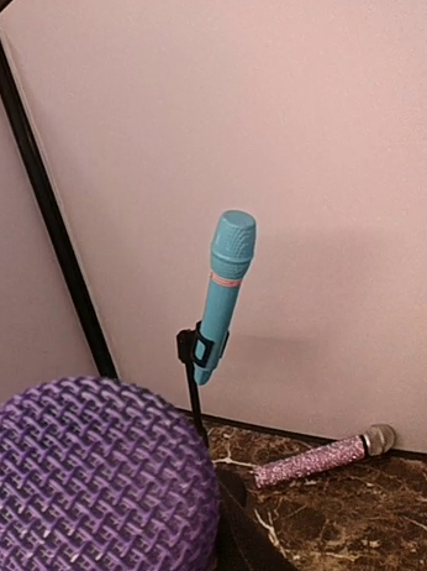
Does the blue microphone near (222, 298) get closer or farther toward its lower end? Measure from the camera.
farther

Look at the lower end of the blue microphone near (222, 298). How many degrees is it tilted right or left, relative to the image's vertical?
left by 13 degrees

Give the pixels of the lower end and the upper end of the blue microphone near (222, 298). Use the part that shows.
(199, 385) and (240, 211)

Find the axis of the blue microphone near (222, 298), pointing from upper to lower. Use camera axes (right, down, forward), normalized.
(-0.17, 0.79, 0.59)

